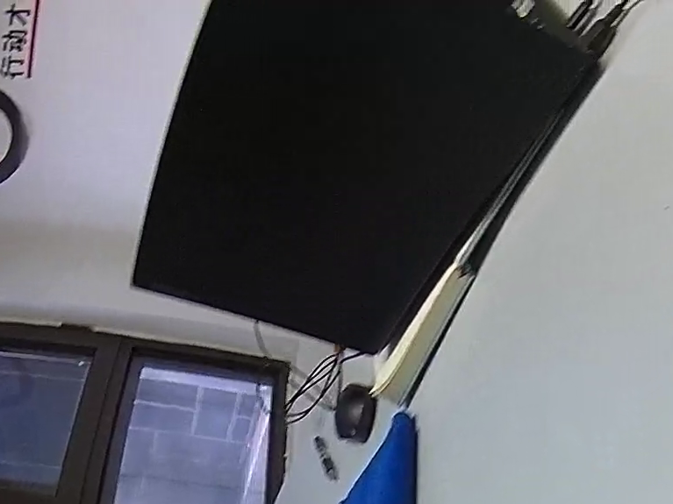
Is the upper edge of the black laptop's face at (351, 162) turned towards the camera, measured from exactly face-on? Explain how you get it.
Normal (right, down, forward): (-0.06, 0.60, -0.80)
Result: Yes.

